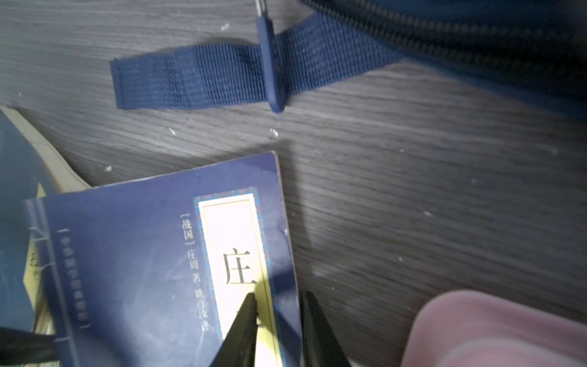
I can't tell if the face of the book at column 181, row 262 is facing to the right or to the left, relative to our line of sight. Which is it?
Left.

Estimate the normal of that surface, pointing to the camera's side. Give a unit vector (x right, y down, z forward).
[-0.14, 0.05, -0.99]

